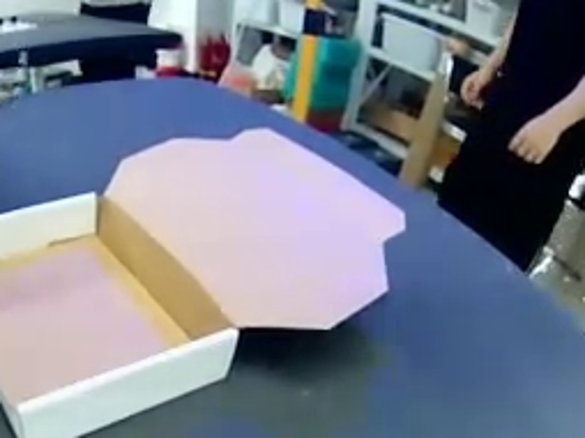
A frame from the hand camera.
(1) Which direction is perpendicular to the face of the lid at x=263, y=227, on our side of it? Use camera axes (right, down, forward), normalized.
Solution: (0.06, -0.79, -0.61)
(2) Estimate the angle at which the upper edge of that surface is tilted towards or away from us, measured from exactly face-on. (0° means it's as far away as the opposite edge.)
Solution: 51° away from us
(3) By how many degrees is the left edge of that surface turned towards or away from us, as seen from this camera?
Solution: 2° towards us
